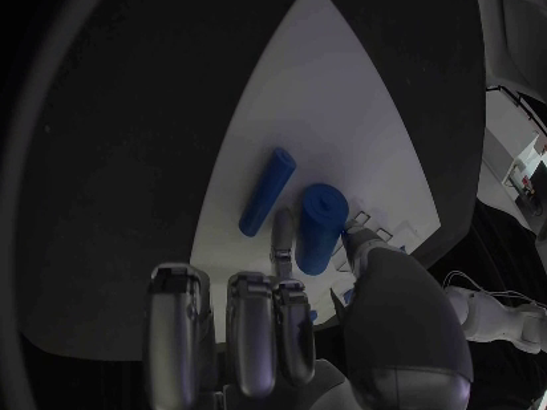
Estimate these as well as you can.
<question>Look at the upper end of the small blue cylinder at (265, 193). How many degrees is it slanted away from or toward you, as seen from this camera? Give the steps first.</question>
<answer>Ends: upper (288, 154); lower (244, 233)
Axis, lower to upper (right, down, forward): [0.52, -0.69, -0.51]
Result: toward me by 32°</answer>
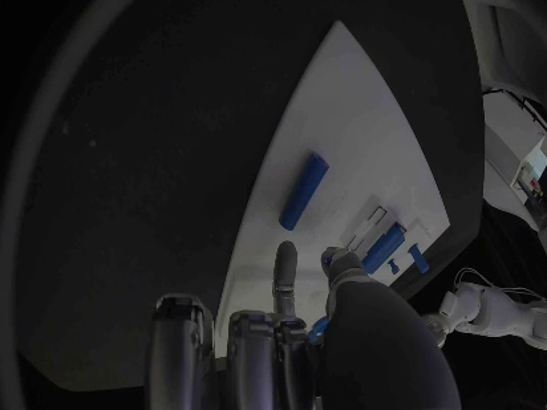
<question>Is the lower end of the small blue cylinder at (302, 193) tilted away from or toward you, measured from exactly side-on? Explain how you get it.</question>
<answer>Ends: lower (284, 227); upper (321, 158)
Axis, upper to lower (right, down, forward): [-0.42, 0.78, 0.46]
Result: away from me</answer>
